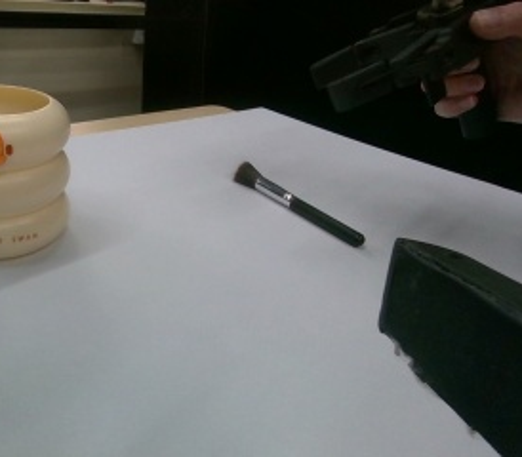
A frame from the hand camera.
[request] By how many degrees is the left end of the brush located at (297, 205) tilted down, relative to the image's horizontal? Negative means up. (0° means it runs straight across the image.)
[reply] -30
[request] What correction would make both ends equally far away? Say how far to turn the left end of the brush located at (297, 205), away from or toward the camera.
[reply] Turn it toward the camera by 31 degrees.
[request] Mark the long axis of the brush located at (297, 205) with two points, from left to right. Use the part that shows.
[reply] (236, 170) and (363, 243)
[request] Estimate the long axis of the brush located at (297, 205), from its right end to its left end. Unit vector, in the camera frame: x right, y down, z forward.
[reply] x=-0.69, y=-0.49, z=0.53
